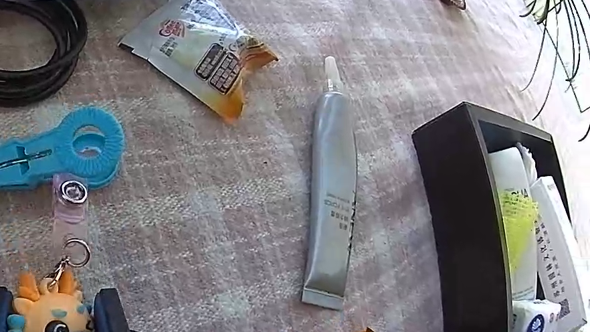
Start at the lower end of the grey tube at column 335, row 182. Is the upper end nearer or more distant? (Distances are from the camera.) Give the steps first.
Ends: upper column 331, row 56; lower column 322, row 308
Axis, lower to upper (right, down, forward): (0.07, -0.92, 0.40)
Result: More distant
